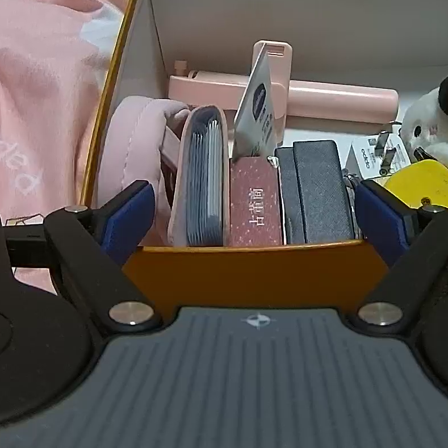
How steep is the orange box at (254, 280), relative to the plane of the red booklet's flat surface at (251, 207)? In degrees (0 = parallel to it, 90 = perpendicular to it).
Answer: 1 degree.
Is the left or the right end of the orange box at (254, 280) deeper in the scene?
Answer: Right.
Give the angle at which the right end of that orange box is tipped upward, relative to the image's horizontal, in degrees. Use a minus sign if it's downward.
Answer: -2
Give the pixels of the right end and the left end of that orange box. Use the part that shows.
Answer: (385, 277) and (124, 269)
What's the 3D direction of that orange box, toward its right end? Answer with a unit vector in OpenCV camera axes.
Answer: x=0.99, y=0.06, z=0.09
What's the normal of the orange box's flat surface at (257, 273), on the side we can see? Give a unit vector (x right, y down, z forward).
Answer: x=0.00, y=0.84, z=-0.55
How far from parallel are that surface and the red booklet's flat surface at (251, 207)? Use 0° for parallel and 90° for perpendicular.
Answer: 84 degrees.
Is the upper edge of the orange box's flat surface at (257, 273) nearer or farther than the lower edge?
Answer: Nearer.
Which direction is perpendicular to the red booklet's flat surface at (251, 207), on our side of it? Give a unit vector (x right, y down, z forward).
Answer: x=0.09, y=-0.46, z=-0.88
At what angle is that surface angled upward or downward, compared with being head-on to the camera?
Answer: 30 degrees up.
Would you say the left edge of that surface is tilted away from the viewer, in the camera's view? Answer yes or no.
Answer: No.
